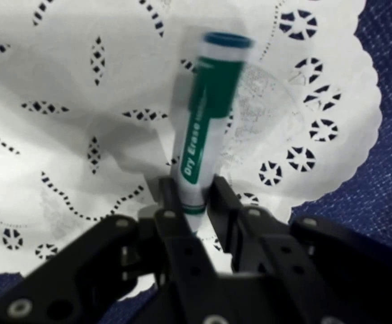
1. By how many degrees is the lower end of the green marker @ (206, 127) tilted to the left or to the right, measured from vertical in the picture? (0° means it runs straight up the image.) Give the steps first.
Ends: lower (187, 214); upper (225, 33)
Result: to the left by 12°
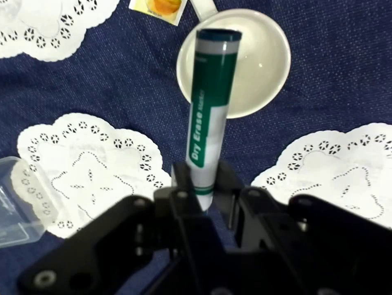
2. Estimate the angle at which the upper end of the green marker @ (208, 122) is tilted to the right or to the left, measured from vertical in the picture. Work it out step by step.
Ends: upper (220, 28); lower (198, 209)
Result: to the right by 7°
